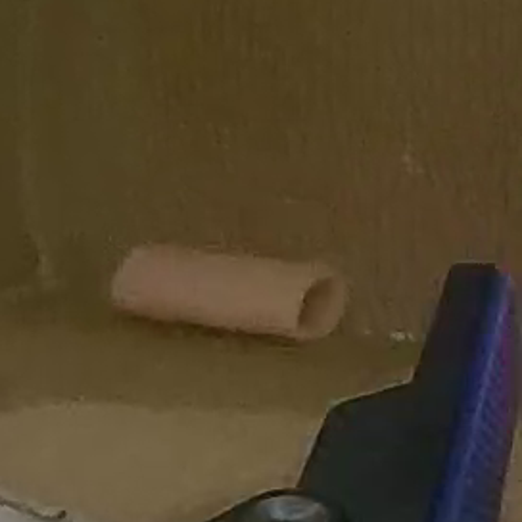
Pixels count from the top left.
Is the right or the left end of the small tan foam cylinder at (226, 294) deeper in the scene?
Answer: Left.
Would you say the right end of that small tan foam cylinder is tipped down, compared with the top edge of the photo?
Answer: Yes.
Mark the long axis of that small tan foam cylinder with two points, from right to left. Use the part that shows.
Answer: (345, 311) and (108, 274)
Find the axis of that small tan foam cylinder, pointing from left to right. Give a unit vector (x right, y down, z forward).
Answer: x=0.83, y=0.10, z=-0.56
